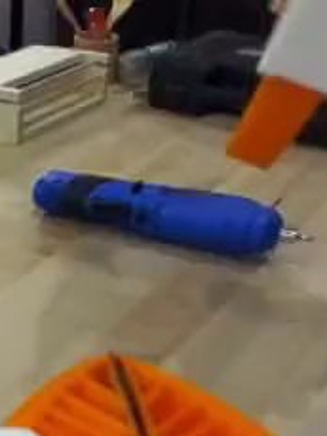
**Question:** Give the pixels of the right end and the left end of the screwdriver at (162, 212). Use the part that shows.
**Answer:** (302, 240) and (34, 187)

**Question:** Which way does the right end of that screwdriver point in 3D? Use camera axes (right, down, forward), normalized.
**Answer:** [0.95, 0.22, -0.20]

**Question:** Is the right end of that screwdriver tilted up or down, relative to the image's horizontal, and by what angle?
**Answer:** 11 deg down

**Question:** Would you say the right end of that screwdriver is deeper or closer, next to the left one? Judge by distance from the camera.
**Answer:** closer

